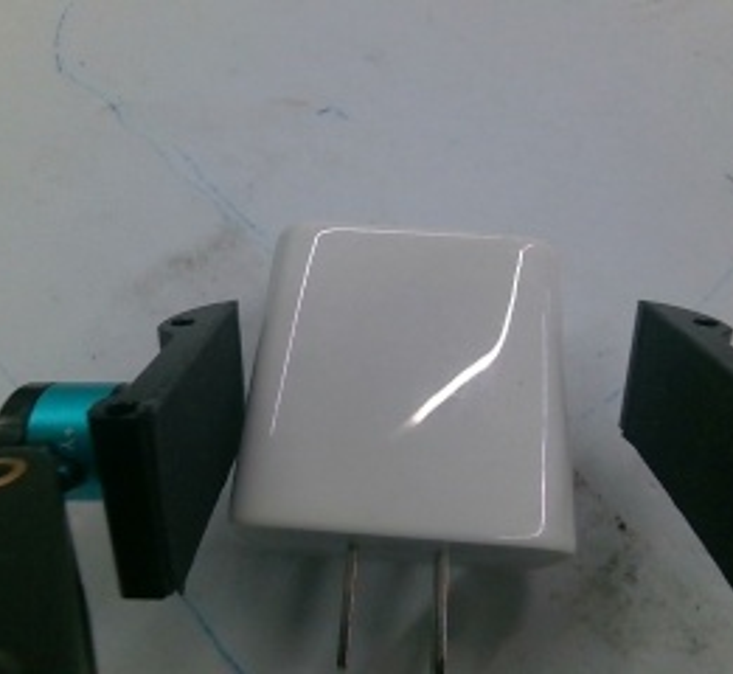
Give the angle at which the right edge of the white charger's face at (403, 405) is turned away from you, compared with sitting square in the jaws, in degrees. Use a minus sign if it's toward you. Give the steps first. Normal (right, down, forward): x=-0.04, y=-0.39, z=-0.92
Line between the fingertips: x=1.00, y=0.00, z=-0.03
Result: -1
